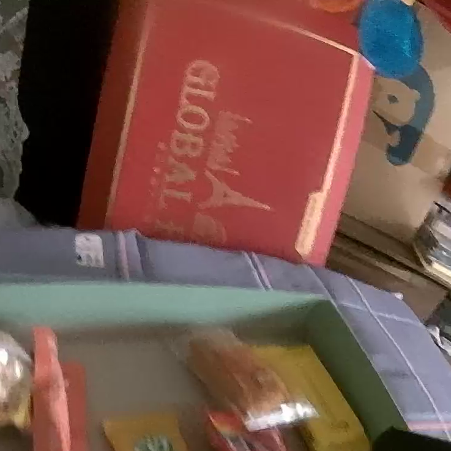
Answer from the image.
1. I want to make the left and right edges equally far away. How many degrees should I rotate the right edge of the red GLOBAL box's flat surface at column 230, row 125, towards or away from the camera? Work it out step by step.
Normal (right, down, forward): [0.20, 0.20, -0.96]
Result: Turn it towards the camera by 13 degrees.
